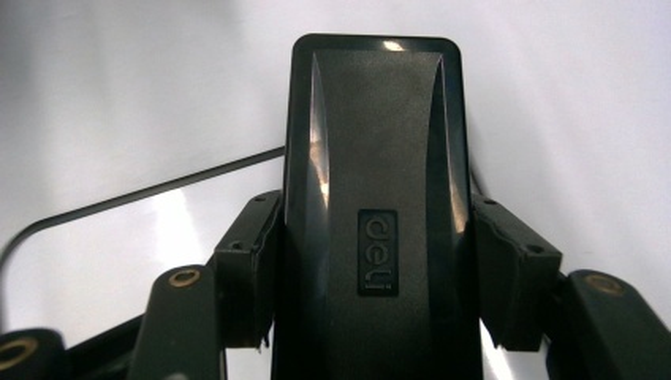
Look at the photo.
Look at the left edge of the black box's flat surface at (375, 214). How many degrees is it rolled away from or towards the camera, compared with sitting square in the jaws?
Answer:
1 deg away
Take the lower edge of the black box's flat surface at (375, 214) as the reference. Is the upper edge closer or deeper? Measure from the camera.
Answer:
deeper
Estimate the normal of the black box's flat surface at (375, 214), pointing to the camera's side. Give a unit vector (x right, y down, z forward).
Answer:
x=-0.01, y=-0.25, z=-0.97
